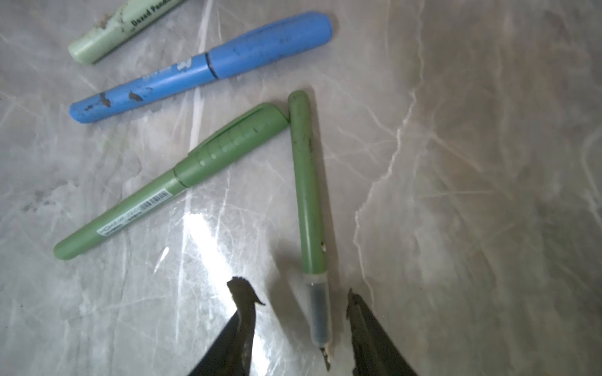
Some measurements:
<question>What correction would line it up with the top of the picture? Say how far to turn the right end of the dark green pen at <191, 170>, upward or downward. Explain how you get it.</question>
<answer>Ends: right <282, 110>; left <57, 258>
Result: turn it downward by 33 deg</answer>
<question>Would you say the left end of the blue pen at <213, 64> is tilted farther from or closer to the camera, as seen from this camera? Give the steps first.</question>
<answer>Ends: left <73, 118>; right <330, 20>
Axis, right to left (right, down, forward): [-0.96, 0.27, 0.09]
Result: farther from the camera</answer>
